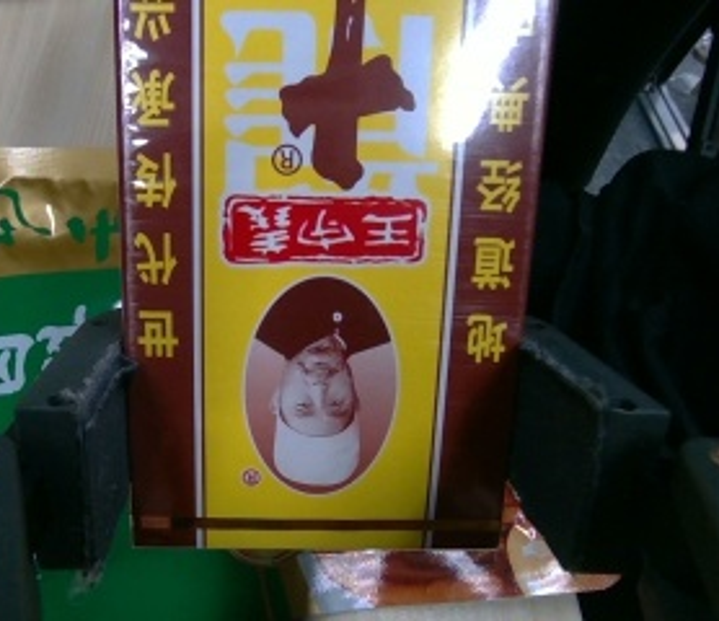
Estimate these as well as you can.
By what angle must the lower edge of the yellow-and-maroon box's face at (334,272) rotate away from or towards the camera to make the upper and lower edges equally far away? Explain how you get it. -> Normal (right, down, forward): (0.15, 0.19, -0.97)
Result: Turn it towards the camera by 7°
